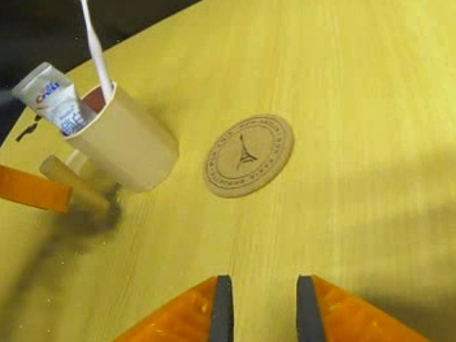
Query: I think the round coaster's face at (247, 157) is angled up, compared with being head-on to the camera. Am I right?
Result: yes
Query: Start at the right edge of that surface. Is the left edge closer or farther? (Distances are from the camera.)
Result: farther
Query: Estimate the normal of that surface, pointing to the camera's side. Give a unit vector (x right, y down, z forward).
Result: (-0.57, -0.53, -0.62)
